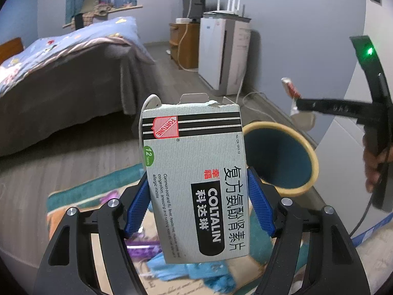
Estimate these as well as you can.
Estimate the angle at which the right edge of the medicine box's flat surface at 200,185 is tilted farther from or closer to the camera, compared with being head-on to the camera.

6° farther

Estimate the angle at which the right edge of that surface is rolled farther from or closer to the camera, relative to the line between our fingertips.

5° farther

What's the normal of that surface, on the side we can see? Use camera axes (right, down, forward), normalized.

[0.07, -0.12, -0.99]

